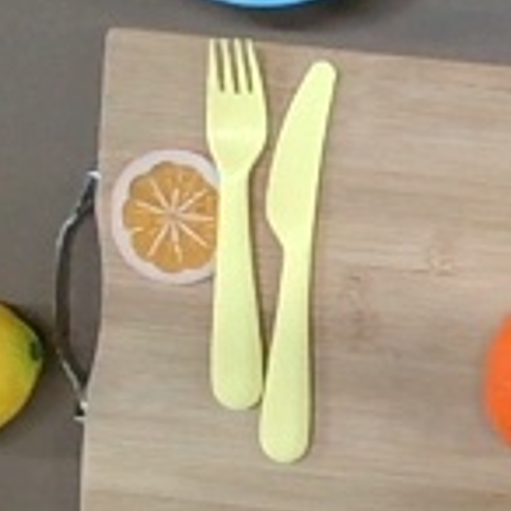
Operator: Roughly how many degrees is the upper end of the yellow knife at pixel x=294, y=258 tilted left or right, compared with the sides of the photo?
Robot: 2° right.
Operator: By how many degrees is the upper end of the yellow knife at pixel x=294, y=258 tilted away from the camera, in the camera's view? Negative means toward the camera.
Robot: -9
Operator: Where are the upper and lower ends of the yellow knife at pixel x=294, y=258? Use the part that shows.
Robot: x=303, y=59 and x=287, y=460
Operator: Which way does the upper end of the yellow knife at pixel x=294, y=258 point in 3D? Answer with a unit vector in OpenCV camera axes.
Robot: x=0.03, y=-0.99, z=-0.15
